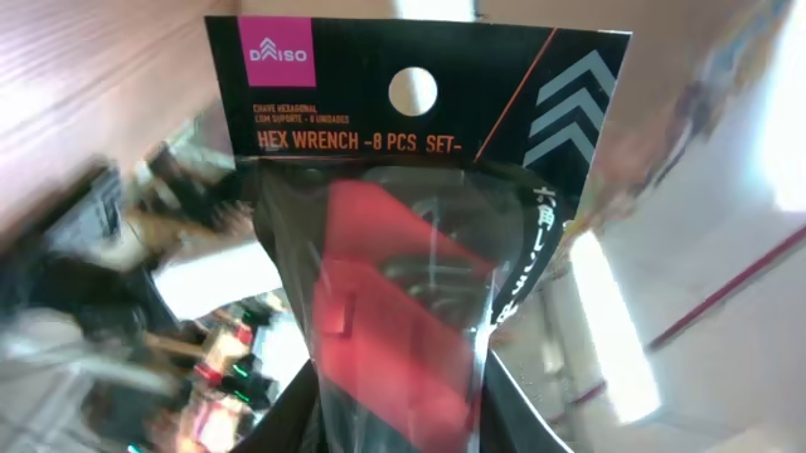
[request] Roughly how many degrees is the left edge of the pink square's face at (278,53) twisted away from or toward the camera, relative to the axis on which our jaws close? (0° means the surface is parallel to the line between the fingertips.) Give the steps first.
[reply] Normal (right, down, forward): x=0.02, y=0.39, z=-0.92
Line between the fingertips: x=1.00, y=0.01, z=0.00
Result: 2 deg toward the camera
